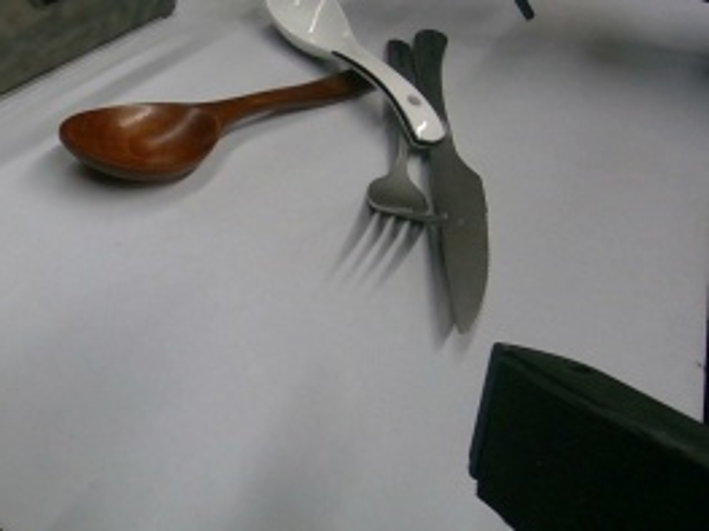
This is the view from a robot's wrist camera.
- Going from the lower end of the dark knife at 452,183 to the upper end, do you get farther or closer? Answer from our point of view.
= Farther.
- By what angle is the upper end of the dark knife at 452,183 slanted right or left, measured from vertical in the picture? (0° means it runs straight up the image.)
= Left by 11°.
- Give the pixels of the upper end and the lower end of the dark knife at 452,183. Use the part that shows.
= 422,31 and 479,328
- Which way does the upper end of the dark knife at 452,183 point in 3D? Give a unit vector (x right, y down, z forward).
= [-0.01, -0.66, 0.75]
